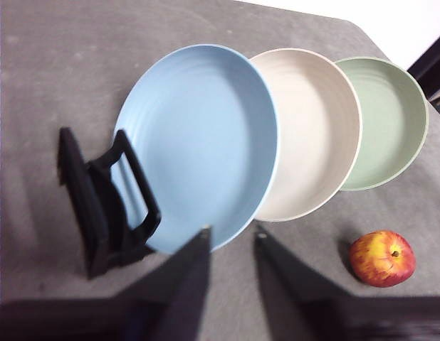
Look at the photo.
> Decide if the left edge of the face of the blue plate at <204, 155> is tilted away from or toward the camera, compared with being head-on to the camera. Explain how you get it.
Normal (right, down, forward): [-0.50, -0.16, -0.85]
Result: Away from the camera.
